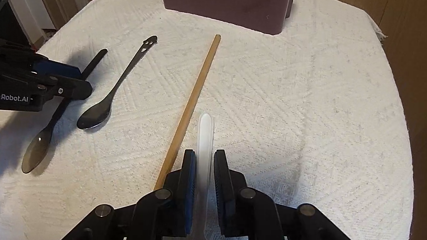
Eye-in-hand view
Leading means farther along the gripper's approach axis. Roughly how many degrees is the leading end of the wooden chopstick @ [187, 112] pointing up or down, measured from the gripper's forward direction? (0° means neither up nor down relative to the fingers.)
40° up
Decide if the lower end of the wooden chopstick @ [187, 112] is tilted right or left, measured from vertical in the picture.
left
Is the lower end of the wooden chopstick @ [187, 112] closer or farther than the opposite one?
closer
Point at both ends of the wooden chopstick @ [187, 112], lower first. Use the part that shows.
[157, 191] and [219, 34]
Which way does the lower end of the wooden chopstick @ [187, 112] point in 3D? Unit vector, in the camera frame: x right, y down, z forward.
x=-0.25, y=0.83, z=-0.51
